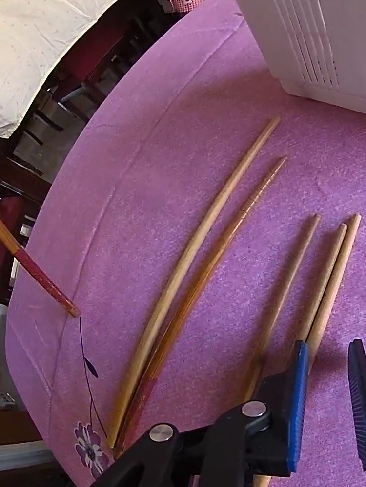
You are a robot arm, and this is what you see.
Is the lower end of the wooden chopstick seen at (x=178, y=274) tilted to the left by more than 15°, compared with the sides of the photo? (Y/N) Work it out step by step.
Ends: lower (x=110, y=447); upper (x=278, y=116)
Result: Y

